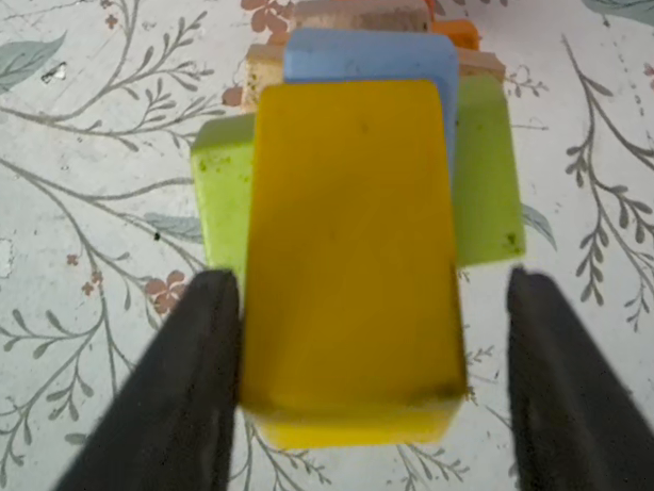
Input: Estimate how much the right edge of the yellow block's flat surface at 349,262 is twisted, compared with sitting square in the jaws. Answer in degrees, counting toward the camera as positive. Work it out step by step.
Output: Normal (right, down, forward): x=-0.01, y=-0.16, z=-0.99
Line between the fingertips: x=1.00, y=0.01, z=-0.05
Result: -2
